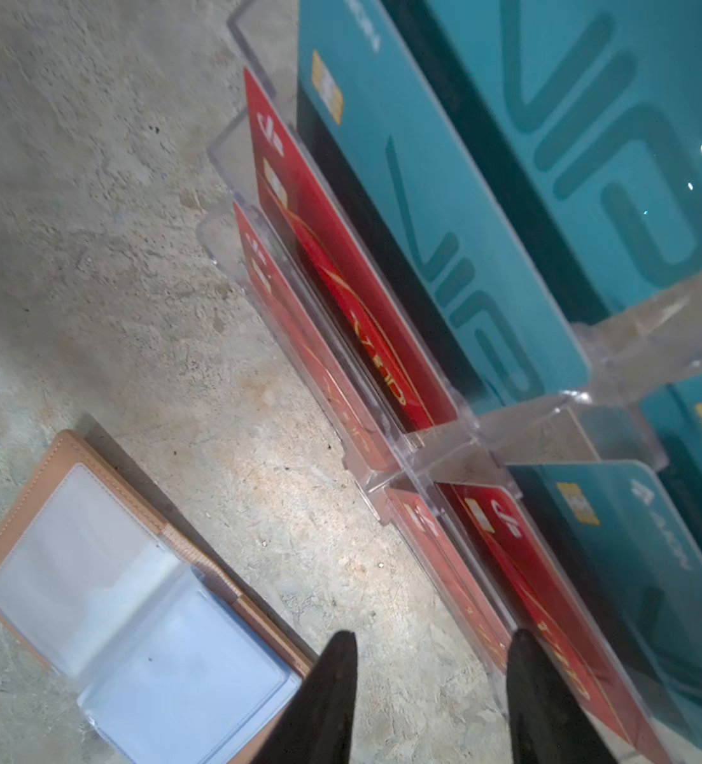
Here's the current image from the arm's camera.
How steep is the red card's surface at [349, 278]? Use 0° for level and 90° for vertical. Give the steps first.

Normal (right, down, forward): x=-0.81, y=0.52, z=-0.27
Up: x=-0.29, y=0.11, z=-0.95
Result: 57°

